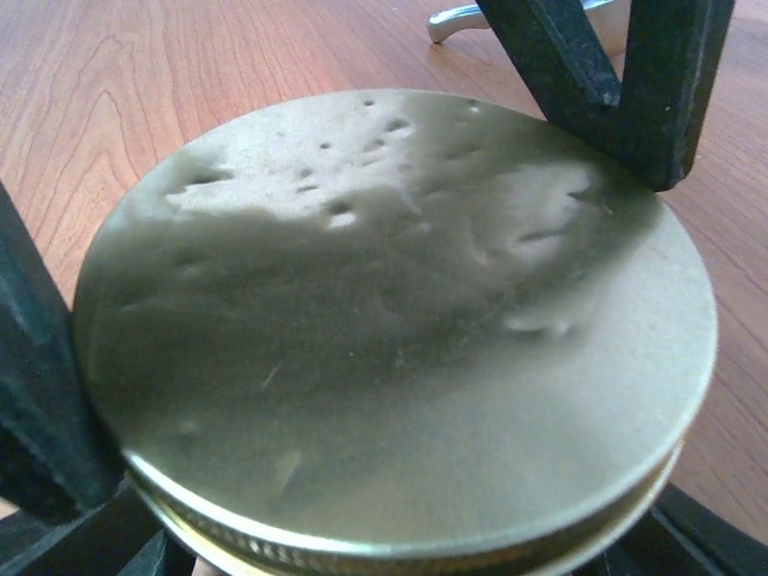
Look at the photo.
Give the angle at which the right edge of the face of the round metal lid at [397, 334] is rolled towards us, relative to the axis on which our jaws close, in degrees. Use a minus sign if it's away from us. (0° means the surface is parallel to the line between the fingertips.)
1

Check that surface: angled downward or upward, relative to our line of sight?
up

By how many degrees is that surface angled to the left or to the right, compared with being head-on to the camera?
left by 1°

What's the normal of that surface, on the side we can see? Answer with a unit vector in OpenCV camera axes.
x=-0.03, y=-0.65, z=-0.76

